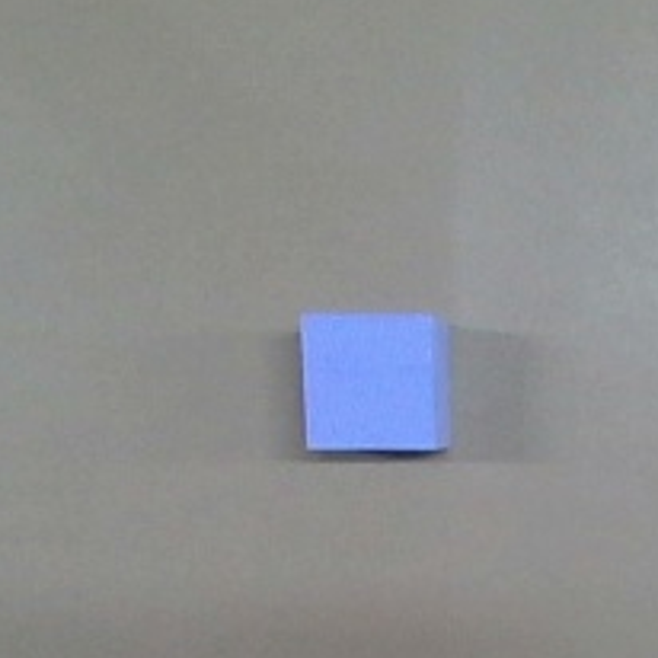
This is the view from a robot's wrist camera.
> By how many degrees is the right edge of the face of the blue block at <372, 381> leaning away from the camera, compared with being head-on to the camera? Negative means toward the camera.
-11
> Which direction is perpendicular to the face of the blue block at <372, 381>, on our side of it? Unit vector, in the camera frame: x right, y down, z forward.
[-0.21, -0.01, -0.98]
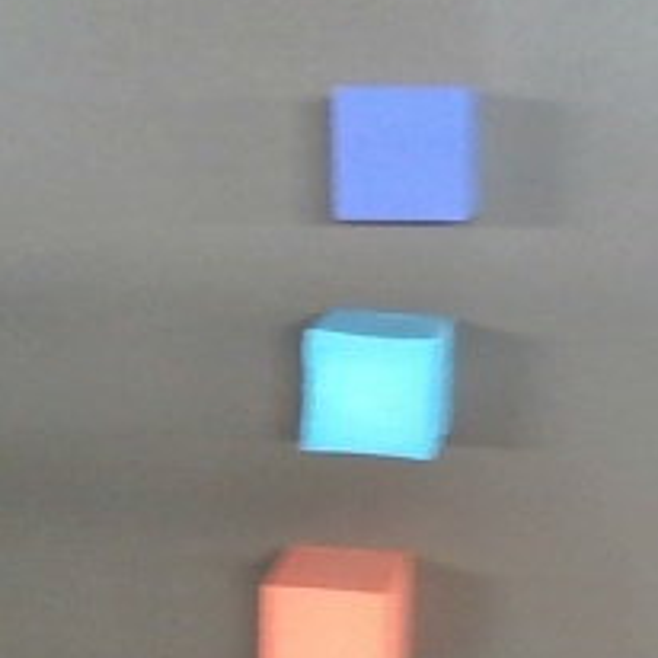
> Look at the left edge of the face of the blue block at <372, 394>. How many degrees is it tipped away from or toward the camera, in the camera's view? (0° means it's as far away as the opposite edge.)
13 degrees away from the camera
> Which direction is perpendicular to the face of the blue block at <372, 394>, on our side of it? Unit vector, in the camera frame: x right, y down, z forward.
[-0.26, 0.12, -0.96]
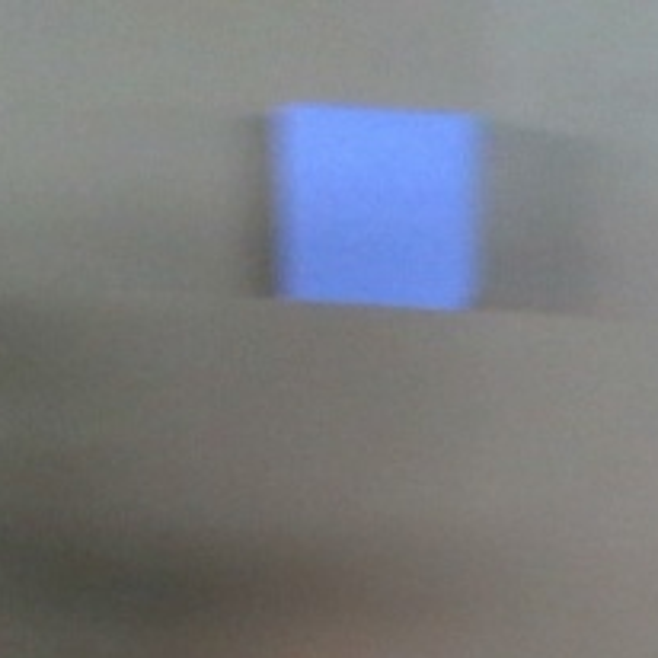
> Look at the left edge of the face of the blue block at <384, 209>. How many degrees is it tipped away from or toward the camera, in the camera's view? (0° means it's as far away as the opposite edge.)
10 degrees away from the camera
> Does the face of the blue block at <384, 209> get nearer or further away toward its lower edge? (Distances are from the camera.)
further away
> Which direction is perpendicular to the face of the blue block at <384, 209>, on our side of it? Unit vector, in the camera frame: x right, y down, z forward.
[-0.21, 0.23, -0.95]
